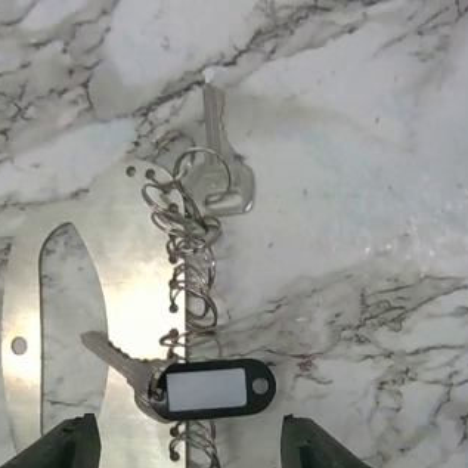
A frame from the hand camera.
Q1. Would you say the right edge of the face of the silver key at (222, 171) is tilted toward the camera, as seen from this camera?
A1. yes

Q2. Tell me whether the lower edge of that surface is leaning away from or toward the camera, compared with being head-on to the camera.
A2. toward the camera

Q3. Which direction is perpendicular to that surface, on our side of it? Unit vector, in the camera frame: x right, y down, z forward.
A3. x=-0.15, y=-0.19, z=-0.97

